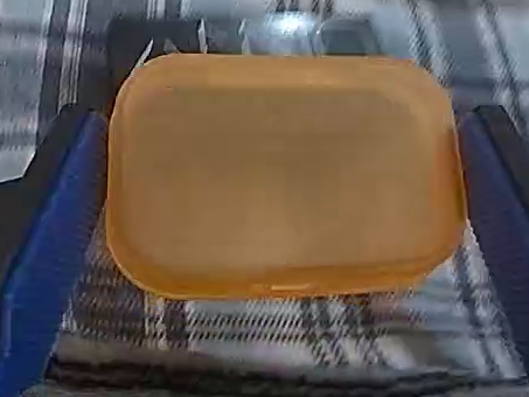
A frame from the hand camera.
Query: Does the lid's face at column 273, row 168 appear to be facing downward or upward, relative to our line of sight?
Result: up
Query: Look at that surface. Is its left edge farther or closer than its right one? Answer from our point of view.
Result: closer
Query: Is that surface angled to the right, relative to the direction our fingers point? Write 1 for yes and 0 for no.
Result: 1
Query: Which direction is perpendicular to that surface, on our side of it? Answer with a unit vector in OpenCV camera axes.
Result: [0.17, -0.11, -0.98]
